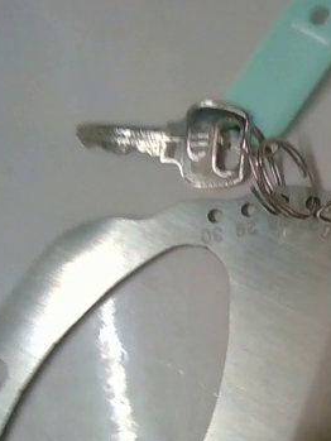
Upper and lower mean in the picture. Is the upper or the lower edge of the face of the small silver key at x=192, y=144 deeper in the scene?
the upper edge

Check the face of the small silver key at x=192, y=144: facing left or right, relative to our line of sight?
left

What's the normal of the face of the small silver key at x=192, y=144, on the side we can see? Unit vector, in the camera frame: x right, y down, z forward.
(-0.39, -0.27, -0.88)

